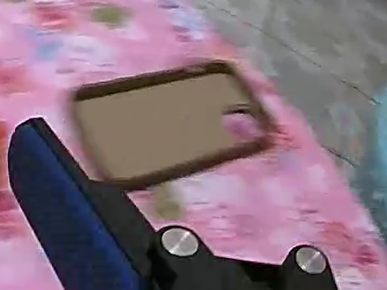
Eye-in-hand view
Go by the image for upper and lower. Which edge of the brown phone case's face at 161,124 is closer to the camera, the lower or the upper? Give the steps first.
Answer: Normal (right, down, forward): (0.42, -0.65, -0.63)
Result: the lower edge
